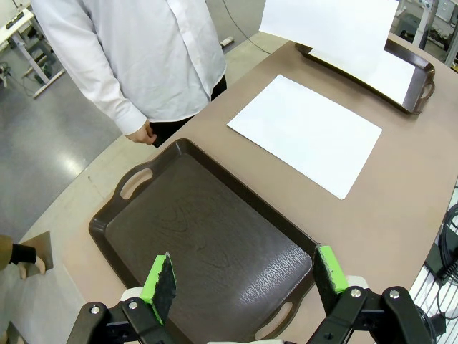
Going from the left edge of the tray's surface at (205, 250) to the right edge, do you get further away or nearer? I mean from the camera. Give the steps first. Normal (right, down, forward): x=-0.11, y=-0.46, z=-0.88
Result: Nearer
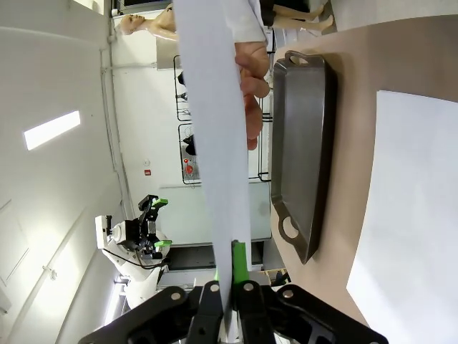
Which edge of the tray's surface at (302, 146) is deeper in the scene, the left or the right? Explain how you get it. Normal (right, down, forward): x=-0.99, y=0.07, z=-0.08
Result: The left edge
